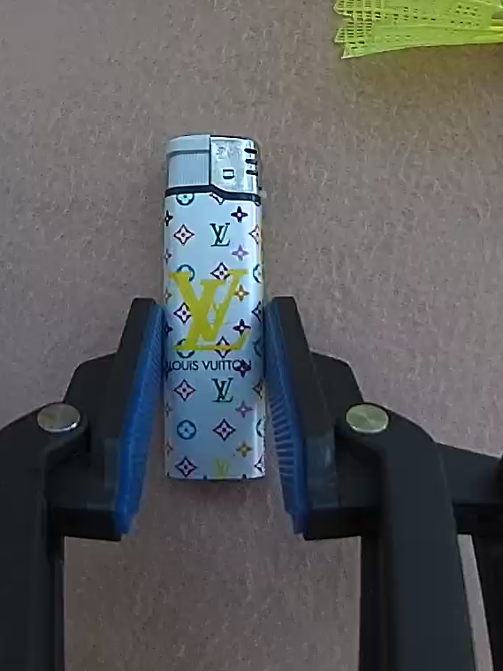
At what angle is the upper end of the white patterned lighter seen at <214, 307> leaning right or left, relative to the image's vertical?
1° left
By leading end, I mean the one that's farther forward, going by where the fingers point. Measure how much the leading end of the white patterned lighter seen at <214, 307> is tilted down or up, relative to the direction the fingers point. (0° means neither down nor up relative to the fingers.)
55° up
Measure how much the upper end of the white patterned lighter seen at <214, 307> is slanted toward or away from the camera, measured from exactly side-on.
7° away from the camera
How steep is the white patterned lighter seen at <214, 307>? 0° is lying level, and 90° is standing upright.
1°
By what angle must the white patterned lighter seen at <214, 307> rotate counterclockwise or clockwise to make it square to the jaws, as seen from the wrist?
Turn it 1° clockwise
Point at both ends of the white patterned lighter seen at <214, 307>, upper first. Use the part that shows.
<211, 134> and <217, 479>
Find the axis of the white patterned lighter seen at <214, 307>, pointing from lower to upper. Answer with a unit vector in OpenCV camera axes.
x=-0.03, y=-1.00, z=0.05
